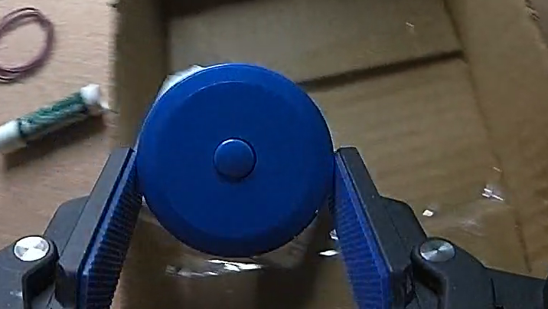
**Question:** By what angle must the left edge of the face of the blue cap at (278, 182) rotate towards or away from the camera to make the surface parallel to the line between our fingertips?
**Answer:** turn it towards the camera by 1 deg

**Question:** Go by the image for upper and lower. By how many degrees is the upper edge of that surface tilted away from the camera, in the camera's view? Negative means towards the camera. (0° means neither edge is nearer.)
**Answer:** 3

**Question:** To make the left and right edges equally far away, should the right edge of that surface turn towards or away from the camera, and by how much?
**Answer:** turn it towards the camera by 5 deg

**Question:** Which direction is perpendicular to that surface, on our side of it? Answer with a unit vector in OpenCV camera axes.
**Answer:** x=0.07, y=-0.12, z=-0.99

